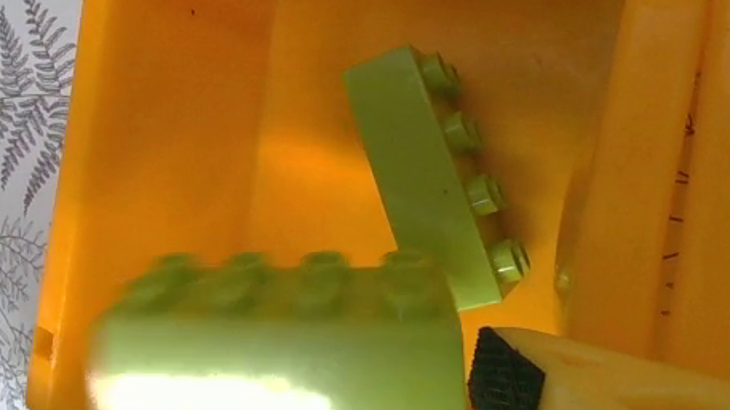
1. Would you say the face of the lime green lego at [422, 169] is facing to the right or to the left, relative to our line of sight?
To the left
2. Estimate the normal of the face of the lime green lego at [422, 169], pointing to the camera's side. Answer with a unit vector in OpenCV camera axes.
x=-0.35, y=0.04, z=-0.94
